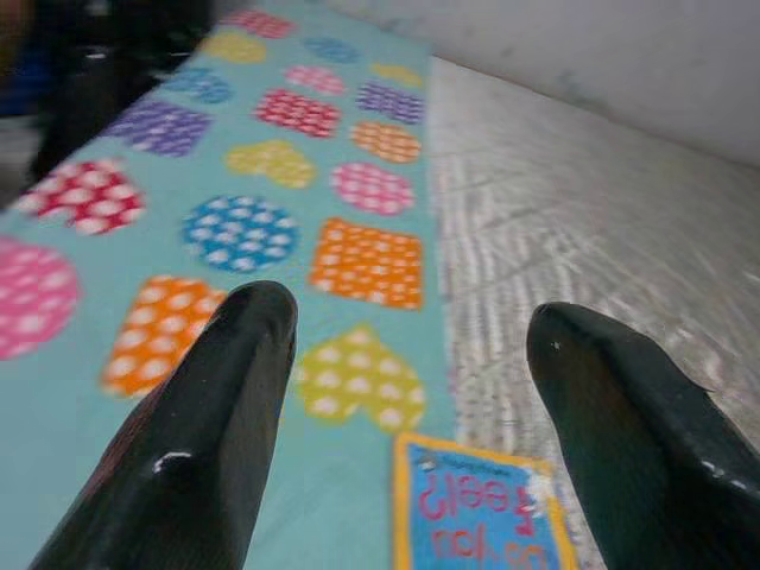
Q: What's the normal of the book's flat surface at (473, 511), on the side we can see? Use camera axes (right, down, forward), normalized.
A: x=0.33, y=-0.72, z=-0.62
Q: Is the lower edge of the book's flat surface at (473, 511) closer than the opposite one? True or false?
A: true
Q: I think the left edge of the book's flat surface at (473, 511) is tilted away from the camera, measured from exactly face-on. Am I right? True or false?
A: false
